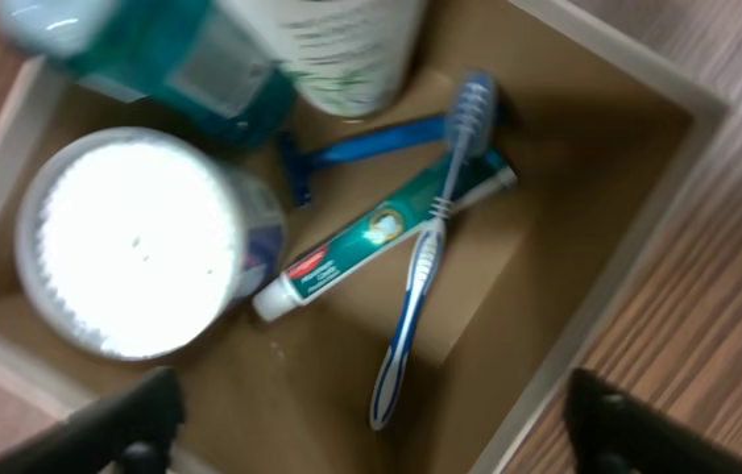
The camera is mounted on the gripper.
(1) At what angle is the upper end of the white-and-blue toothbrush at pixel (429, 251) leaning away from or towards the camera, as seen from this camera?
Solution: Towards by 19°
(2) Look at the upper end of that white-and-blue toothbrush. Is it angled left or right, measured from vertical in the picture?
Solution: Right
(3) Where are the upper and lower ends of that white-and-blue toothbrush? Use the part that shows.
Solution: (484, 72) and (373, 429)
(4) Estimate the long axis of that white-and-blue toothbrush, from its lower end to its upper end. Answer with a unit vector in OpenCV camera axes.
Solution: [0.25, -0.93, -0.28]
